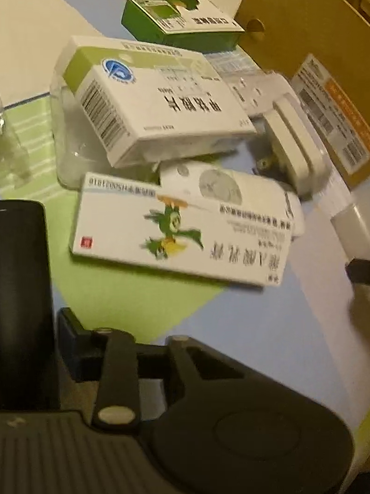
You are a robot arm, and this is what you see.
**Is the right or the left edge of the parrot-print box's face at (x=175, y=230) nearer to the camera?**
Left.

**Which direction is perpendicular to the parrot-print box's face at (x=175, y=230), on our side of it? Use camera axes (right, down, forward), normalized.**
[0.38, 0.18, -0.91]

